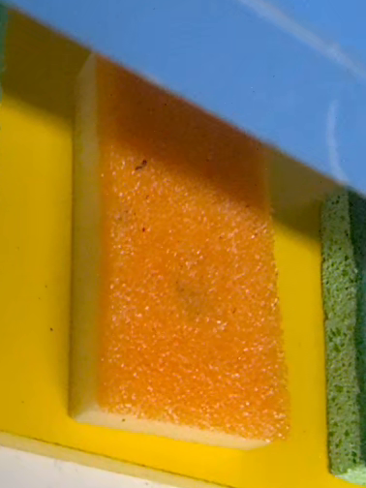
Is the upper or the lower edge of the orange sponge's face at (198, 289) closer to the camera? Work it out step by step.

Normal (right, down, forward): (0.61, -0.40, -0.68)
Result: The lower edge

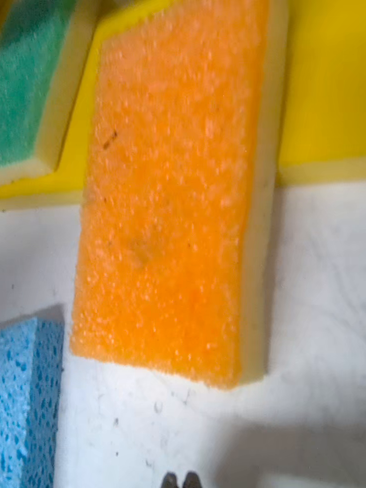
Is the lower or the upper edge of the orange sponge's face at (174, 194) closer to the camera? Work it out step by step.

Normal (right, down, forward): (-0.55, -0.27, -0.79)
Result: The lower edge

